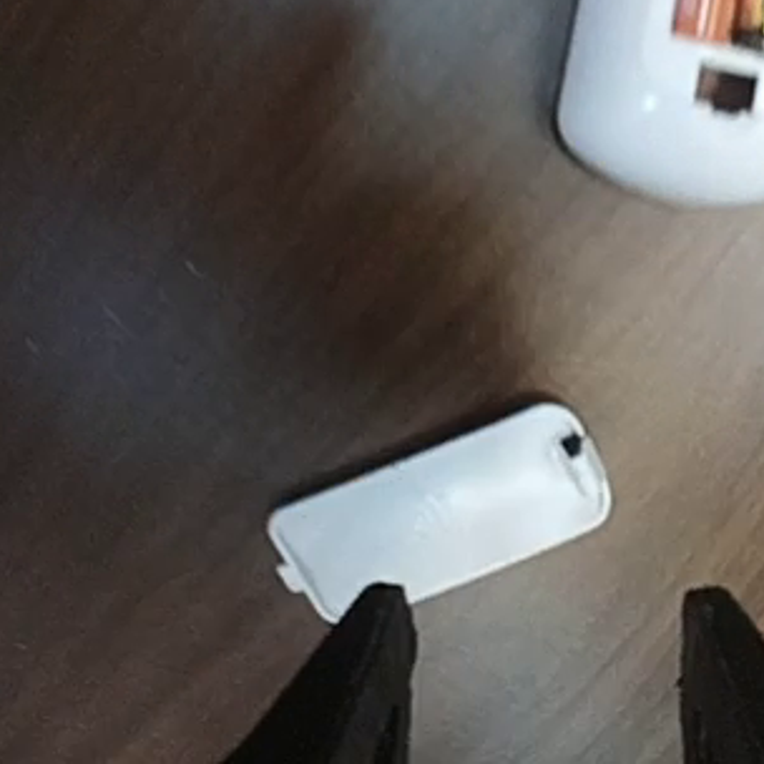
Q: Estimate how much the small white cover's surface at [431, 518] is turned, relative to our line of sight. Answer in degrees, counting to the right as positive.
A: -1
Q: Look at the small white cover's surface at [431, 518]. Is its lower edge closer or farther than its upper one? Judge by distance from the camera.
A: farther
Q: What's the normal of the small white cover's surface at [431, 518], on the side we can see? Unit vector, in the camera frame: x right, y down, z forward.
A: x=-0.08, y=0.28, z=-0.96
